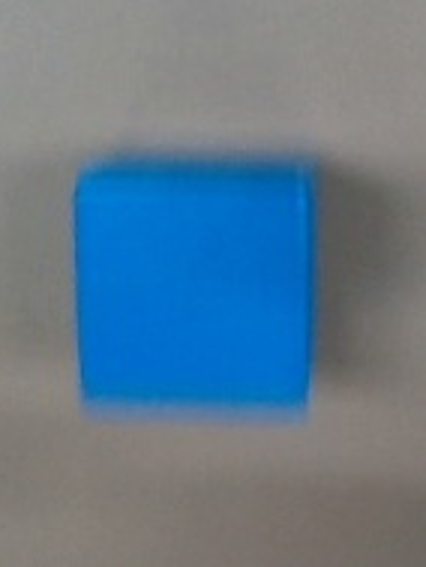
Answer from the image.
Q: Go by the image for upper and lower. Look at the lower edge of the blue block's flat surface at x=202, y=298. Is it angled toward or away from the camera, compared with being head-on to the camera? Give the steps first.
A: Normal (right, down, forward): [-0.09, 0.24, -0.97]
Result: away from the camera
